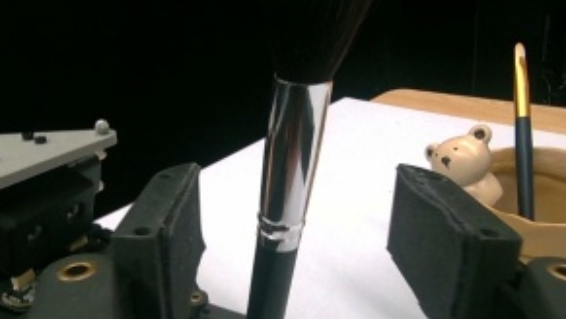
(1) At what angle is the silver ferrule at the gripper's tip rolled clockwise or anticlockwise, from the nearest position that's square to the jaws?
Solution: 6° clockwise
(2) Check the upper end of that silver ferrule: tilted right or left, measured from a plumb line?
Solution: right
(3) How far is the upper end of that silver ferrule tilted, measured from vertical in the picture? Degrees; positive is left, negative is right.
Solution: -9
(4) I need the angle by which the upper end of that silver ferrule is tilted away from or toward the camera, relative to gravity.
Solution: 2° toward
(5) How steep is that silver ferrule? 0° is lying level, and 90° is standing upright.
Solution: 70°
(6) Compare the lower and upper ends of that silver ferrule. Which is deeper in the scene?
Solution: lower
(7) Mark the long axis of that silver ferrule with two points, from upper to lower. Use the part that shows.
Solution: (305,78) and (277,250)
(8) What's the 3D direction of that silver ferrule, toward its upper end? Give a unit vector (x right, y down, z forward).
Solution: [0.13, -0.89, -0.43]
